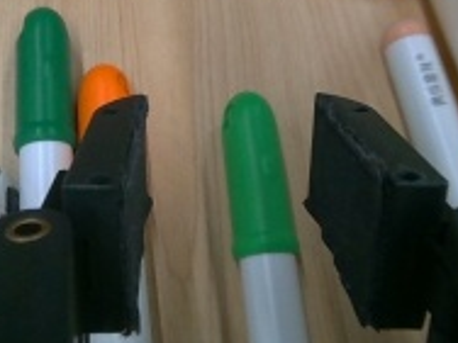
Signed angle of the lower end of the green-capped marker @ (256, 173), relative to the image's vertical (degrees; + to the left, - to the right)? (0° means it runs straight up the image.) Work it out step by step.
Ends: lower (268, 257); upper (245, 92)
Result: -8
